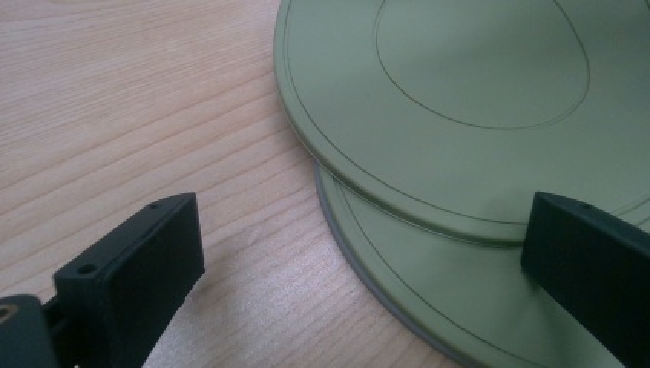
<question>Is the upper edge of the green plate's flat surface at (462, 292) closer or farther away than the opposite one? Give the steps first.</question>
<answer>Normal (right, down, forward): (-0.06, -0.42, -0.91)
Result: farther away</answer>
